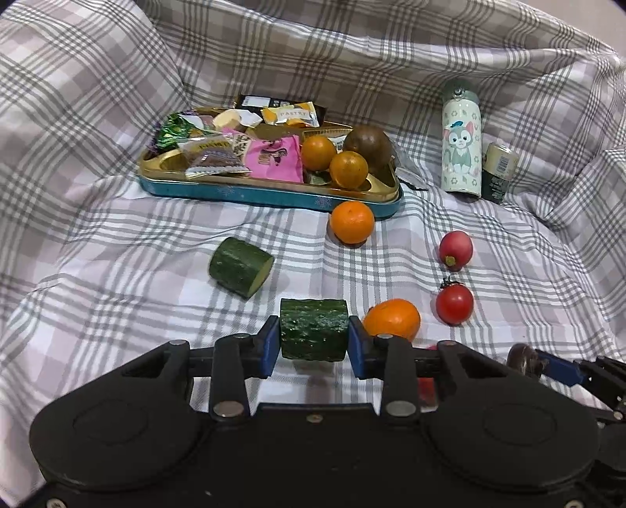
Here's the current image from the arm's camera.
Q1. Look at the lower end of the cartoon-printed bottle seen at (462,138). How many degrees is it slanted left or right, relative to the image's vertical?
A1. 0 degrees

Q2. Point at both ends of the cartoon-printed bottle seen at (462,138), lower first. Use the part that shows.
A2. (461,196) and (460,80)

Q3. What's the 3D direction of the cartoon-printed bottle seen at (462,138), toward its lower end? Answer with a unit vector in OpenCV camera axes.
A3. (-0.11, 0.99, 0.06)

